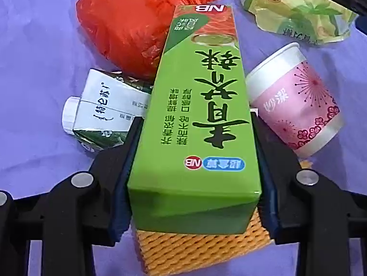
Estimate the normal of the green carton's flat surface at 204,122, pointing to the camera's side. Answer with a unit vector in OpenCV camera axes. (-0.03, -0.66, -0.75)
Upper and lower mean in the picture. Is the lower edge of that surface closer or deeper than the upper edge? Closer
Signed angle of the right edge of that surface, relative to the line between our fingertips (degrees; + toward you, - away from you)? 1
